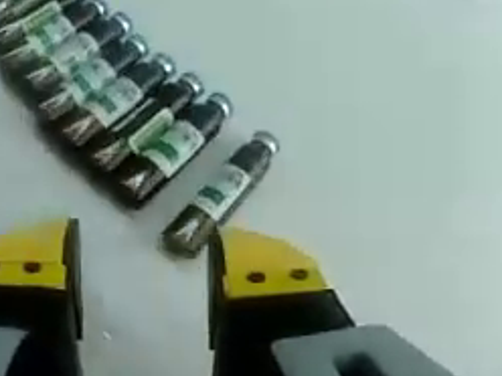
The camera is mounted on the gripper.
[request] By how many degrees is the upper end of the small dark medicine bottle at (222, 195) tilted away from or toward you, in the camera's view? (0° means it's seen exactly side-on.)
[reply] away from me by 21 deg
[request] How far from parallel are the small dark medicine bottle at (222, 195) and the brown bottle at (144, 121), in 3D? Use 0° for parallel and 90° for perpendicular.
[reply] 2 deg
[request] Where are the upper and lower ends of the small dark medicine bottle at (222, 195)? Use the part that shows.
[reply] (273, 137) and (169, 249)
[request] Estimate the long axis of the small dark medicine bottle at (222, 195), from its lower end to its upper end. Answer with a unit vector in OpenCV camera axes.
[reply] [0.59, -0.70, 0.40]
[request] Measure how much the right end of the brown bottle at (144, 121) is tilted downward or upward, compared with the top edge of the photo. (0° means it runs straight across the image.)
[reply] upward by 38 deg
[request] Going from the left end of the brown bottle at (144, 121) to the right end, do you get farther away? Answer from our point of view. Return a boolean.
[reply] true
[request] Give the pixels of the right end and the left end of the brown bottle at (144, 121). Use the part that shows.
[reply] (197, 78) and (90, 163)
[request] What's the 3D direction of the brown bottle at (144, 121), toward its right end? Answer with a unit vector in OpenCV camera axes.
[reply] [0.62, -0.67, 0.42]
